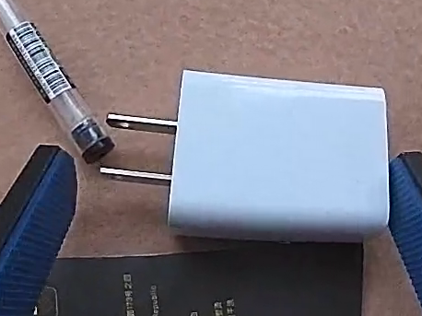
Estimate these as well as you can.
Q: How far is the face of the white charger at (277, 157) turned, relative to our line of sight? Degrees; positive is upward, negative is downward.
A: 14
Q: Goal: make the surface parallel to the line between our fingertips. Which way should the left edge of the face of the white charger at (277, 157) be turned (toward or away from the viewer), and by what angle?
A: turn it 4 deg away from the viewer
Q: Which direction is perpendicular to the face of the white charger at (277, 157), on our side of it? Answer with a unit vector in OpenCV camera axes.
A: x=0.06, y=-0.23, z=-0.97
